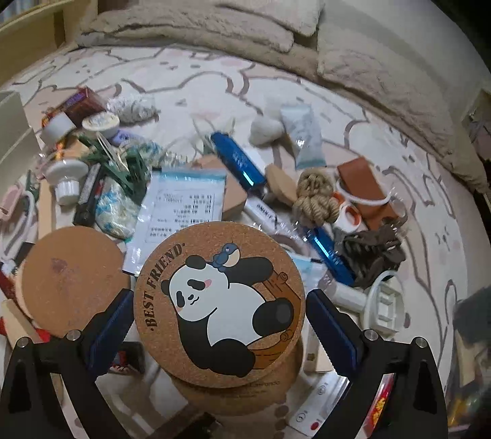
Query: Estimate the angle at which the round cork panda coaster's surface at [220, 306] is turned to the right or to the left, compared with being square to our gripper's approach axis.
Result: Right by 3 degrees.
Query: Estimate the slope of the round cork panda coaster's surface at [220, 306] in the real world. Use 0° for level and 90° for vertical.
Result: 11 degrees.
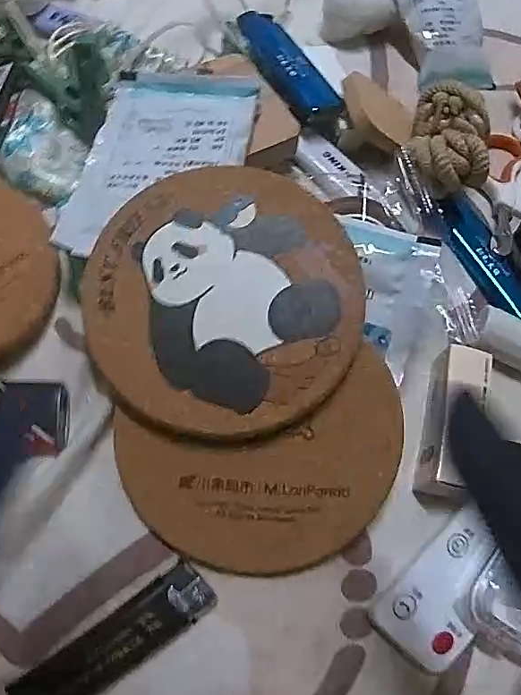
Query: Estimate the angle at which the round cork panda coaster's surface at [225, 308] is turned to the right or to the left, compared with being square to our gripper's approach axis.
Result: Left by 2 degrees.
